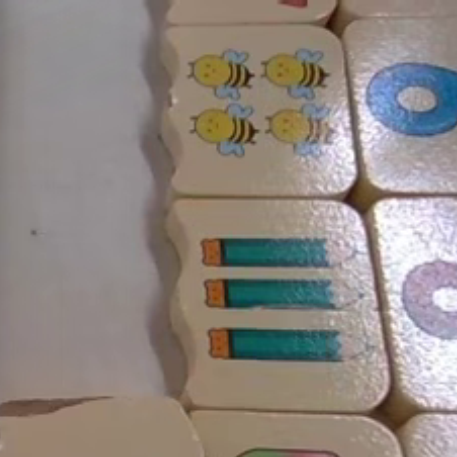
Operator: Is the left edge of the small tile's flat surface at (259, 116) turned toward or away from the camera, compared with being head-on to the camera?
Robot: toward the camera
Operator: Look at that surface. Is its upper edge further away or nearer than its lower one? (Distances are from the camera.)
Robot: further away
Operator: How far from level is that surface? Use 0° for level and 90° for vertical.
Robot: 1 deg
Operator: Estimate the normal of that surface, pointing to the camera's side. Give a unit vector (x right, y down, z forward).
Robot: x=0.23, y=-0.61, z=-0.76
